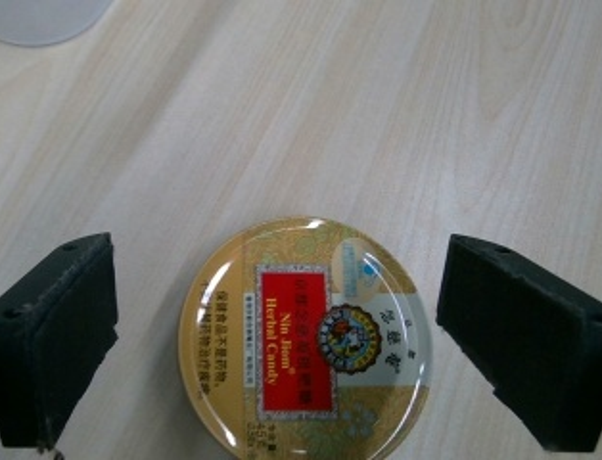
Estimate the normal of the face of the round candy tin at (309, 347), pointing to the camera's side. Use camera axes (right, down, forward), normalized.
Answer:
(0.20, -0.30, -0.93)
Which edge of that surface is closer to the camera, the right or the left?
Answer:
The left edge
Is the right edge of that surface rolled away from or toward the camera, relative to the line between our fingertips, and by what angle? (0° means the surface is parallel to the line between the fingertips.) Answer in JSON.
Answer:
{"direction": "away", "degrees": 4}
